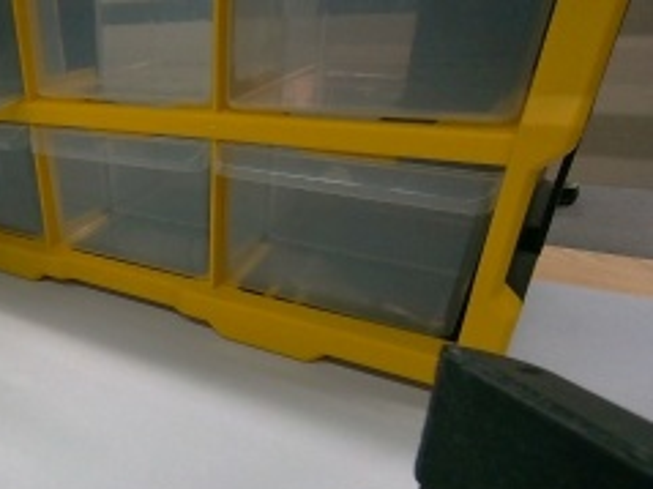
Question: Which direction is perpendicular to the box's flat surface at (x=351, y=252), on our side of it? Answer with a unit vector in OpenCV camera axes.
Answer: (-0.33, 0.39, -0.86)

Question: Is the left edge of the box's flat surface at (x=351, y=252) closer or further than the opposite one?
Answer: further

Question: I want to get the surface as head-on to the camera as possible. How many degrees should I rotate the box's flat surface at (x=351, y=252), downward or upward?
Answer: turn it upward by 25°

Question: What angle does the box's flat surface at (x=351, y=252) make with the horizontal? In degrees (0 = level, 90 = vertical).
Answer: 89°

